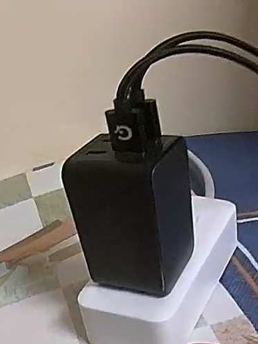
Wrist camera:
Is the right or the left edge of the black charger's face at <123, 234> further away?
The left edge.
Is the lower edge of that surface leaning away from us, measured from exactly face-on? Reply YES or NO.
YES
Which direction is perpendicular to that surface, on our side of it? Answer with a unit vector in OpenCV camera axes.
x=-0.35, y=0.43, z=-0.83
